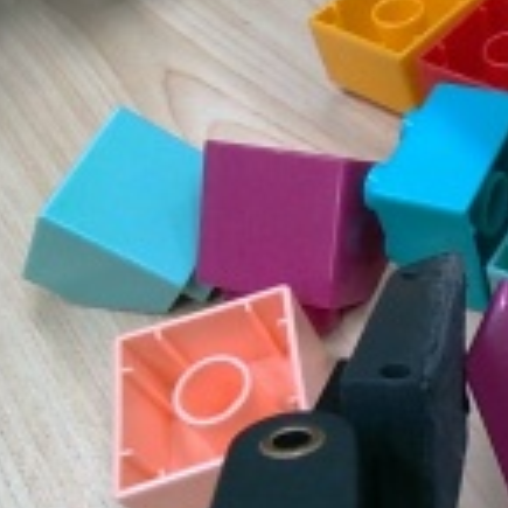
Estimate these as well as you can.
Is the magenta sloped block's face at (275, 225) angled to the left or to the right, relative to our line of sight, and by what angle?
left by 31 degrees
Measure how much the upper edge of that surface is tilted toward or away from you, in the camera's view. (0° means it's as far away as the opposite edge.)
toward by 3 degrees
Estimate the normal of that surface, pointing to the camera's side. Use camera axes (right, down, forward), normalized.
[-0.53, 0.07, -0.84]
